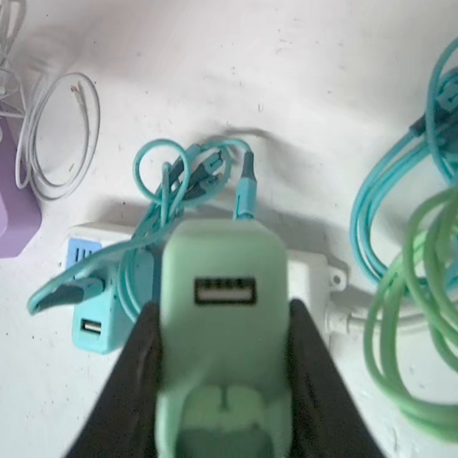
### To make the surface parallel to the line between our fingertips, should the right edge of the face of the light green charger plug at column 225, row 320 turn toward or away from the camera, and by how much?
0 degrees.

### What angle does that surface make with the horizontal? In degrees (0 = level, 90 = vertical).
31 degrees.

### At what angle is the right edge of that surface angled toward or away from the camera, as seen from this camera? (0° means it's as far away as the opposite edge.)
0 degrees.

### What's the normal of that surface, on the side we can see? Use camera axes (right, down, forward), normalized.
x=0.01, y=0.00, z=-1.00

